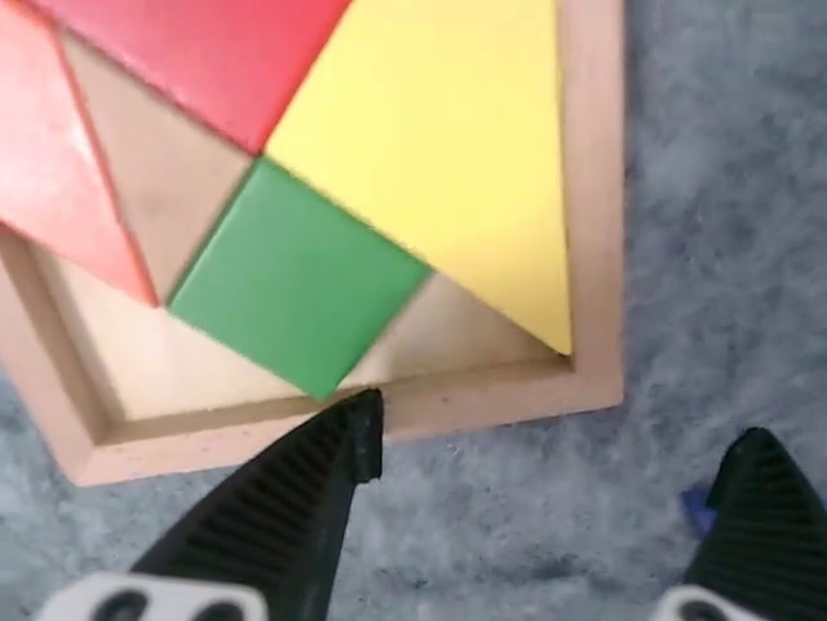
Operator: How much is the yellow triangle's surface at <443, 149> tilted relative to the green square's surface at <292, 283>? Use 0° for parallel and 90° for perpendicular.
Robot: 2°
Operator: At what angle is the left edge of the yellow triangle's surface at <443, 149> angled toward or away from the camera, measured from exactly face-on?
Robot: 4° toward the camera
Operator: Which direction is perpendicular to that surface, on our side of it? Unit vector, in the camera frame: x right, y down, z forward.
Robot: (0.03, 0.37, -0.93)
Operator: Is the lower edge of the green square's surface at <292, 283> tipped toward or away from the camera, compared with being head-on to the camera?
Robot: away from the camera
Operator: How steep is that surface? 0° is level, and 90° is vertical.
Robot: 1°
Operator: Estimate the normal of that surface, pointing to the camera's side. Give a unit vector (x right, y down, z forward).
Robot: (0.02, 0.41, -0.91)
